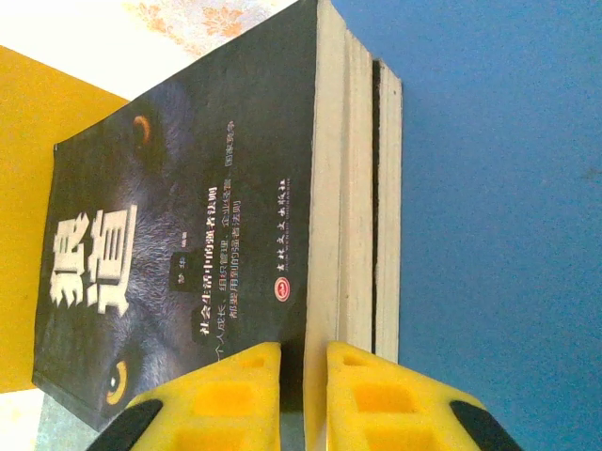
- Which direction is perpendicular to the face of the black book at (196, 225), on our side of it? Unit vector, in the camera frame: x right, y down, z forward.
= (-0.64, -0.10, -0.76)
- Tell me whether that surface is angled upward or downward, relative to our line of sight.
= upward
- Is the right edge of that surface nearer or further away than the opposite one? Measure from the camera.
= nearer
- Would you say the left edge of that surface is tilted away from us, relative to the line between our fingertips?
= yes
